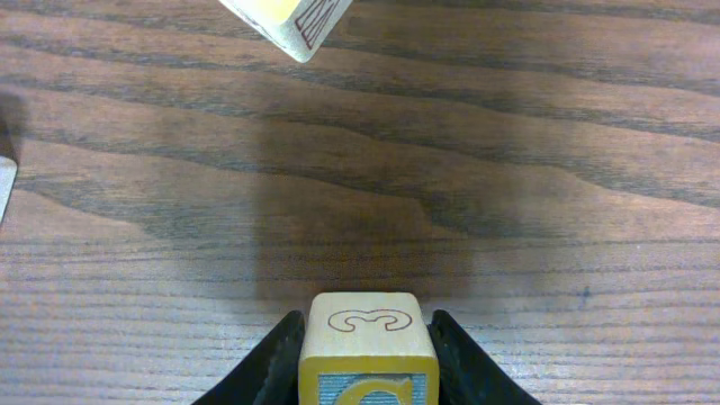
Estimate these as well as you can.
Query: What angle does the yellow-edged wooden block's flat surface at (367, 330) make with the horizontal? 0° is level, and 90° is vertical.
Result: 85 degrees
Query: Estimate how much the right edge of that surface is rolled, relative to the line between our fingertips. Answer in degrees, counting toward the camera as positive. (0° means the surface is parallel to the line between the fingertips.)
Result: 1
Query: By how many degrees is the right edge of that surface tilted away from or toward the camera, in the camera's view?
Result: 0 degrees
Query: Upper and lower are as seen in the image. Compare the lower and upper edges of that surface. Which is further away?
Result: the upper edge
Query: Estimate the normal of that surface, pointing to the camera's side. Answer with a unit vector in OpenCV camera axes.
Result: x=0.00, y=-0.98, z=-0.20
